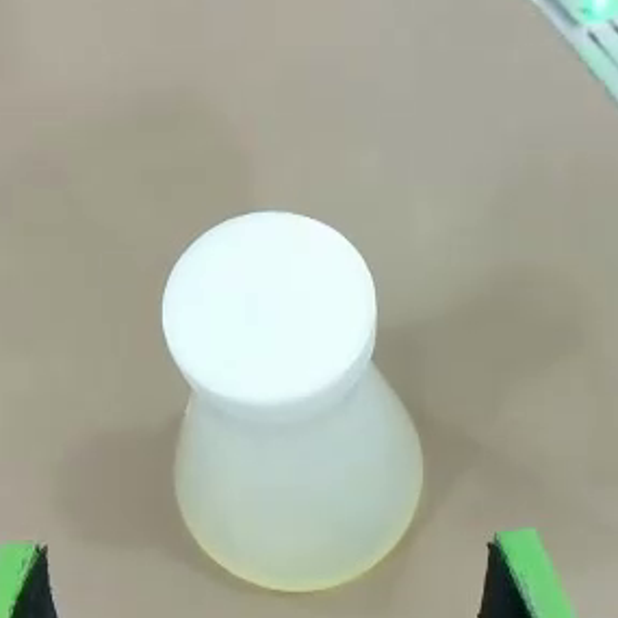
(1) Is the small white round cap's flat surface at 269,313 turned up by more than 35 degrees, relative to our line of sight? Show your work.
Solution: Normal (right, down, forward): x=-0.01, y=-0.41, z=-0.91
Result: no
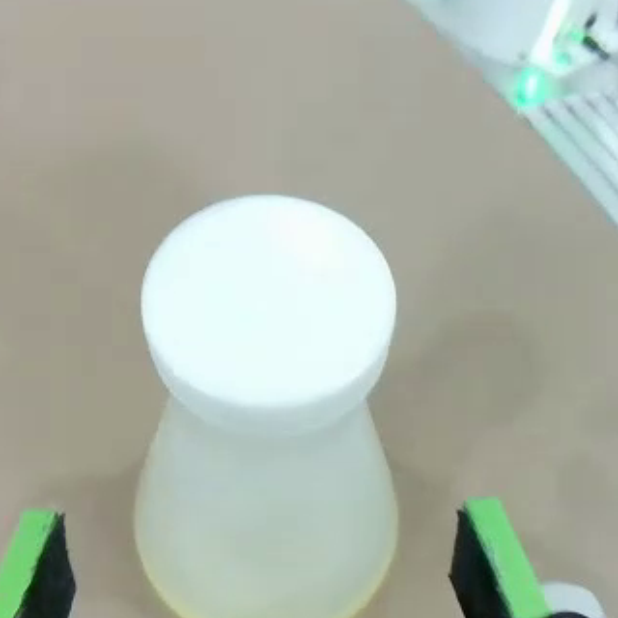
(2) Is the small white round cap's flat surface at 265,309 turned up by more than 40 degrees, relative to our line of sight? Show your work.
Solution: Normal (right, down, forward): x=0.08, y=-0.51, z=-0.86
Result: no
